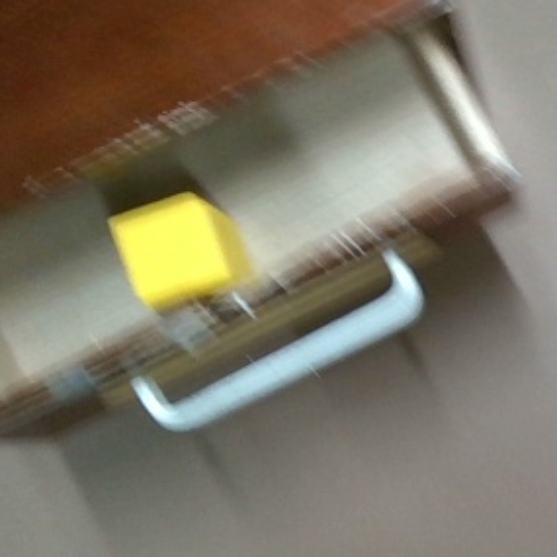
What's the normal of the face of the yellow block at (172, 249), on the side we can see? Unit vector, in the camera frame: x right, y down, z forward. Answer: [-0.26, -0.27, -0.93]
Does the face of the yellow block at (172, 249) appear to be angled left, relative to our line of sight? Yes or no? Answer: Yes
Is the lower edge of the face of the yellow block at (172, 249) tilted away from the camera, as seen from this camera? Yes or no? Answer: No
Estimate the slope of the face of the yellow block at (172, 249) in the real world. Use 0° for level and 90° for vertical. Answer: 7°
